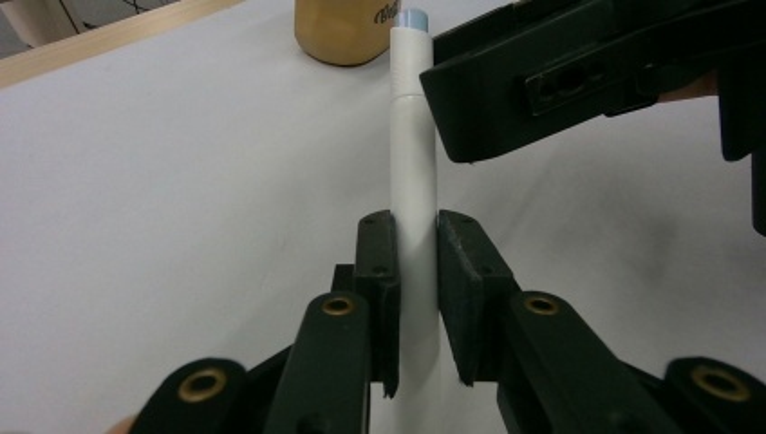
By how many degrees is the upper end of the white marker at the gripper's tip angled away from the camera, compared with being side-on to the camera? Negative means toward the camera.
8
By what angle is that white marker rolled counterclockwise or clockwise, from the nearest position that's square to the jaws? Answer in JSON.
{"direction": "counterclockwise", "degrees": 1}
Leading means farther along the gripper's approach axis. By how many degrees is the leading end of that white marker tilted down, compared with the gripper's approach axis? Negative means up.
-65
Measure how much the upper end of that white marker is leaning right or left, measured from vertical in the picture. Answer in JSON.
{"direction": "left", "degrees": 1}
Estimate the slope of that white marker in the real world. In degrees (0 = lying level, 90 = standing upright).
34°
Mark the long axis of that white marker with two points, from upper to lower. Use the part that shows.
(410, 9) and (420, 433)
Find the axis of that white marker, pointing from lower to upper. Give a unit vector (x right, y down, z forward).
(-0.01, -0.99, 0.12)
